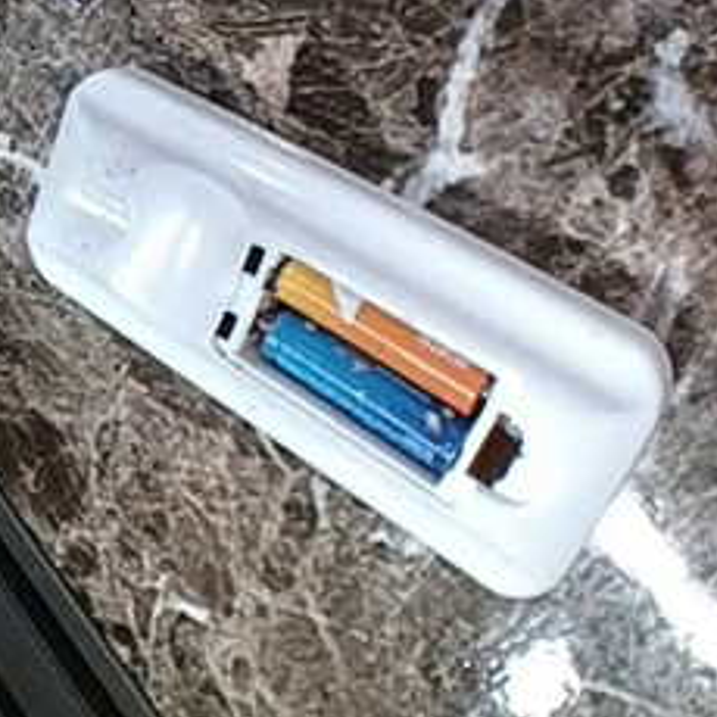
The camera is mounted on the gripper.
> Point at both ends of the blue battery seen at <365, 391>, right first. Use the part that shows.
<460, 452> and <269, 331>
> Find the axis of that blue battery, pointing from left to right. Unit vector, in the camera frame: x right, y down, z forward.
(0.82, 0.50, -0.29)
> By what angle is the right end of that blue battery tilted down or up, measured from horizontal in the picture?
down by 32 degrees
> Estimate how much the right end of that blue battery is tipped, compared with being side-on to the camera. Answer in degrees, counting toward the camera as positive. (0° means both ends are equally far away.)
16
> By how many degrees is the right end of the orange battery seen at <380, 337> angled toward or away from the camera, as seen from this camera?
toward the camera by 14 degrees
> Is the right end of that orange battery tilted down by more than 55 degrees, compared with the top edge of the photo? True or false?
false
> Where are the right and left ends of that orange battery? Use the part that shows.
<483, 399> and <277, 275>
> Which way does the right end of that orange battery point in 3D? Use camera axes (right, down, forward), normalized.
(0.83, 0.51, -0.25)
